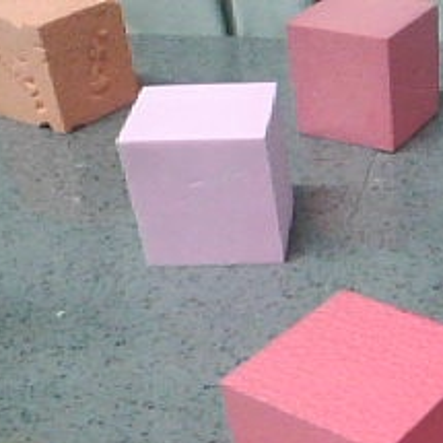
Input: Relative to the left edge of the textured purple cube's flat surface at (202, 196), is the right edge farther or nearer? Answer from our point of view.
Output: nearer
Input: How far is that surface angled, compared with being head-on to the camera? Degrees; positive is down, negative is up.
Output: 28
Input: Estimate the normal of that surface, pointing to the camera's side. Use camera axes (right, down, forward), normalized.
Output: (-0.13, 0.48, -0.87)
